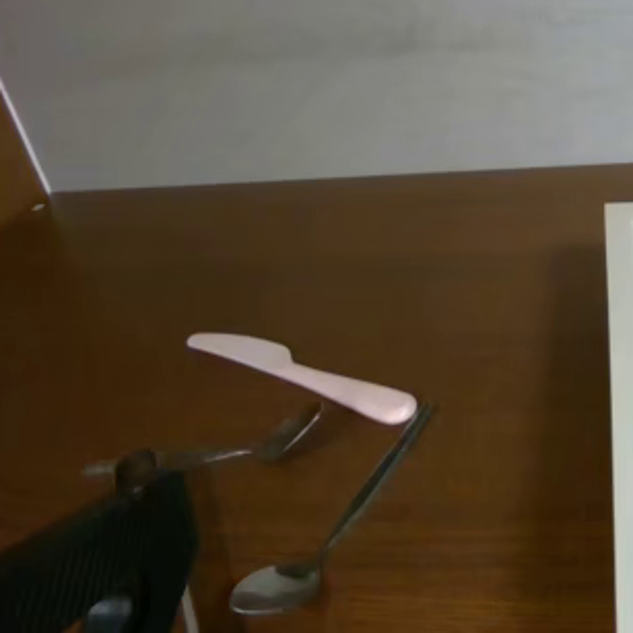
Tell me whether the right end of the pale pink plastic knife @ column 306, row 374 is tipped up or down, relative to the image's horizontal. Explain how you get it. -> Ends: right column 412, row 417; left column 193, row 328
Result: down
